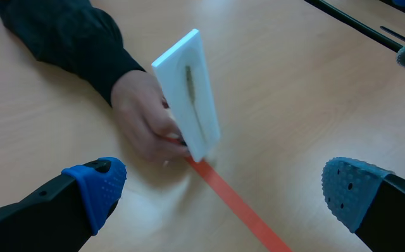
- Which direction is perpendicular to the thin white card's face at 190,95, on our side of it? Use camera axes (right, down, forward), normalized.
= (0.75, 0.36, -0.55)
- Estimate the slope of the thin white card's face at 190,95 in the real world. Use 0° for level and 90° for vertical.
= 73 deg
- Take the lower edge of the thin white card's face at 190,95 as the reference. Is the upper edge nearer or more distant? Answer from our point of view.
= nearer
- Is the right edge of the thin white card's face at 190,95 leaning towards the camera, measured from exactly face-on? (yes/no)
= no
